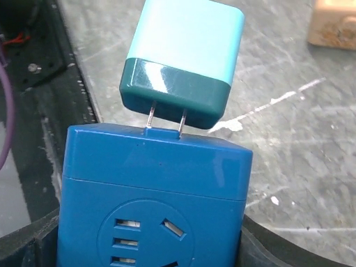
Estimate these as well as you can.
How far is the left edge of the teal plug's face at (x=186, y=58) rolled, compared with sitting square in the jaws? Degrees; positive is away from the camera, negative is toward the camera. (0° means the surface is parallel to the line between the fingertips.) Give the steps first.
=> Normal (right, down, forward): [0.09, -0.22, -0.97]
Line between the fingertips: [1.00, 0.00, 0.05]
Result: -3
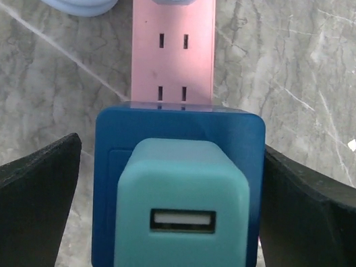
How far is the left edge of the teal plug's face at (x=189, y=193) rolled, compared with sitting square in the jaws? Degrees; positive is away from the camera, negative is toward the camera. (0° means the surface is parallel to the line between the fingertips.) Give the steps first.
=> Normal (right, down, forward): [0.05, 0.08, -1.00]
Line between the fingertips: [1.00, 0.01, 0.01]
Result: -2
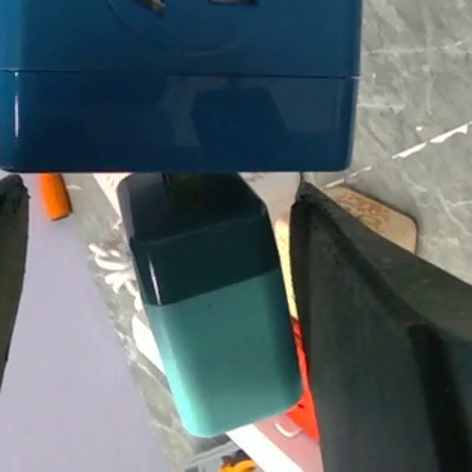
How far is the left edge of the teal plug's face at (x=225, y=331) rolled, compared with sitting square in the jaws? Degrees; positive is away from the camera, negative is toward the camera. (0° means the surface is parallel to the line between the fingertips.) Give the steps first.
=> Normal (right, down, forward): [0.18, 0.40, -0.90]
Line between the fingertips: [1.00, 0.00, 0.07]
Result: -6
